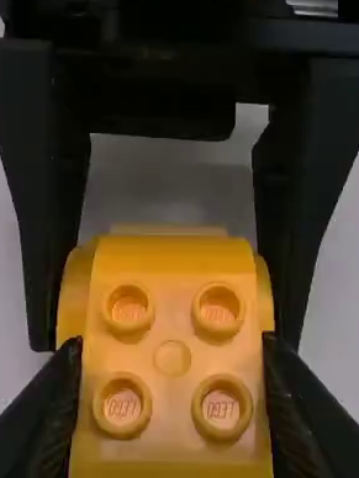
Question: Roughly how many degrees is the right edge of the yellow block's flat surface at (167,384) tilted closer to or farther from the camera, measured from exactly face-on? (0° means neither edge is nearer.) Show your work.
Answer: Normal (right, down, forward): [0.05, -0.39, -0.92]
Result: farther by 1°

